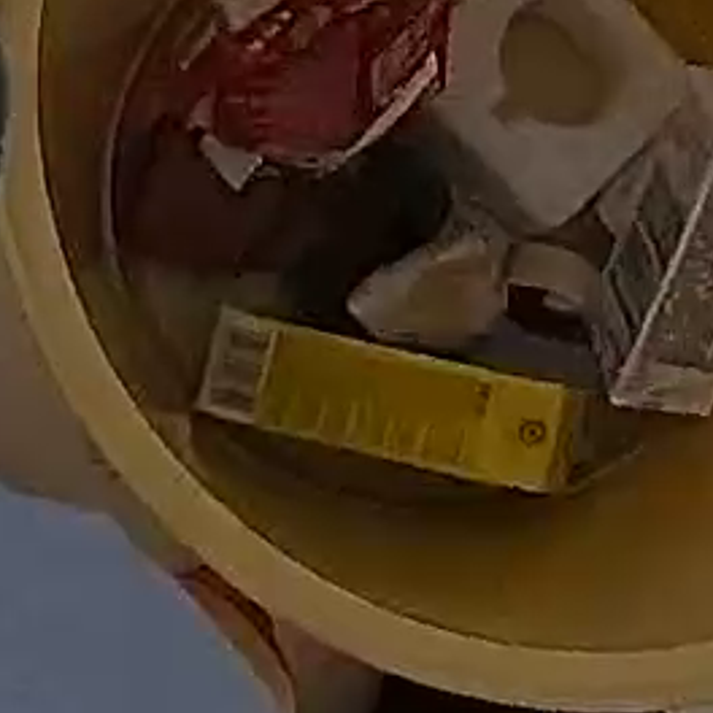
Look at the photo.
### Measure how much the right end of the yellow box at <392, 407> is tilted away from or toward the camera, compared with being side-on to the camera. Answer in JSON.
{"direction": "toward", "degrees": 11}

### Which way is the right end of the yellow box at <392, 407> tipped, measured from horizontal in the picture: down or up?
down

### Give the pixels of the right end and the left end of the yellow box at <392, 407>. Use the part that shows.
<578, 451> and <208, 355>

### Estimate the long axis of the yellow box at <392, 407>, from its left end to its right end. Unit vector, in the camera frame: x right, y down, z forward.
x=0.94, y=0.25, z=-0.22

